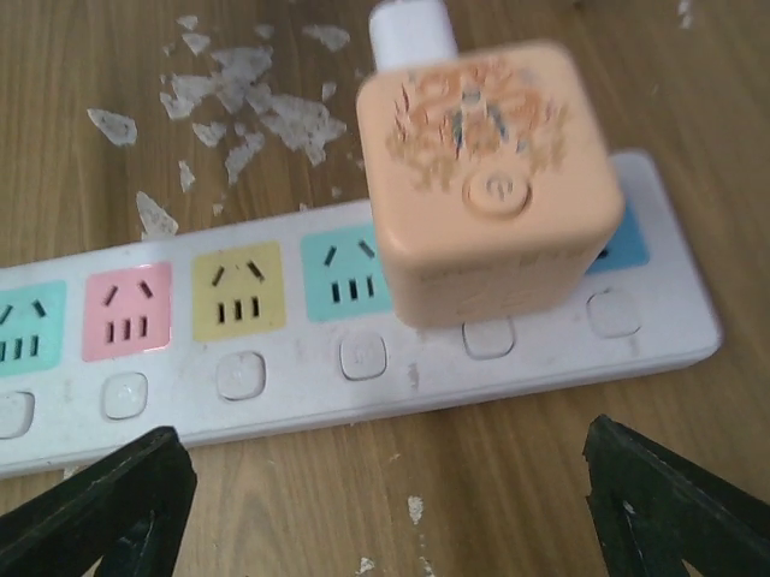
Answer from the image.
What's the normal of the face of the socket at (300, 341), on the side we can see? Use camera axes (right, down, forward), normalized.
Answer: (-0.10, -0.32, -0.94)
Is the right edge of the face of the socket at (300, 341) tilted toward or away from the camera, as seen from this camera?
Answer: Toward the camera
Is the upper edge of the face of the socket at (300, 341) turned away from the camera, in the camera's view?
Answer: Yes
